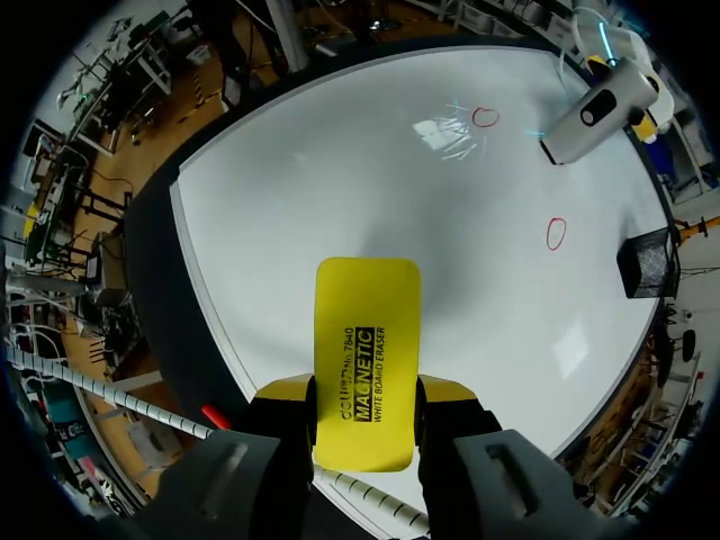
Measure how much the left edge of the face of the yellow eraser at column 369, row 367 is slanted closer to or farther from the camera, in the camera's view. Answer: 0°
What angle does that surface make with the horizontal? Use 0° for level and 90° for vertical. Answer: 5°
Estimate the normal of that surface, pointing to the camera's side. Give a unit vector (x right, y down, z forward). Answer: (-0.04, -0.21, -0.98)
